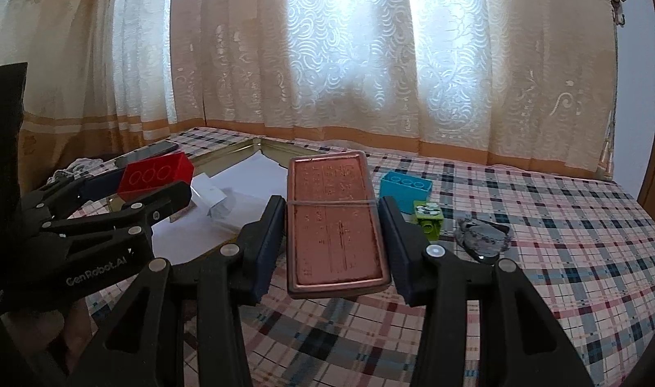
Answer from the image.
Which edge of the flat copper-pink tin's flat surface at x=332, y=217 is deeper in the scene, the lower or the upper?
upper
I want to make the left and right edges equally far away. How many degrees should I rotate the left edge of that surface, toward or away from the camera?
turn it 2 degrees toward the camera
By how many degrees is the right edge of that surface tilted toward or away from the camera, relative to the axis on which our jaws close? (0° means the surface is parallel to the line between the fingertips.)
3 degrees toward
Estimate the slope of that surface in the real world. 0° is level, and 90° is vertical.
28 degrees
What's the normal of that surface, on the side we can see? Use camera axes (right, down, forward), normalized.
x=-0.05, y=-0.50, z=-0.86
